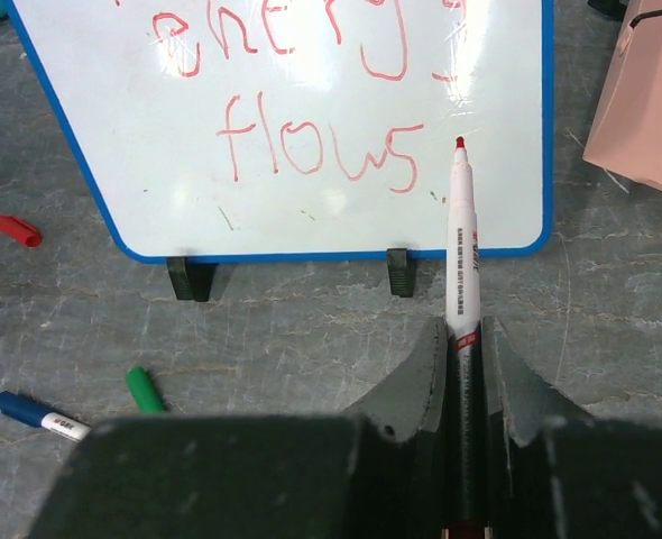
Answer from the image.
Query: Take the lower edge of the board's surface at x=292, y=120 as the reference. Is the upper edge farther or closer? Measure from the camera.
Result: closer
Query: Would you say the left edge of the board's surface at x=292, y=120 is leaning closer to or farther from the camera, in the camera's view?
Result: farther
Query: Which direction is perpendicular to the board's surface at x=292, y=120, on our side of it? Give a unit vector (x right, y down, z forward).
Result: [-0.33, 0.47, -0.82]
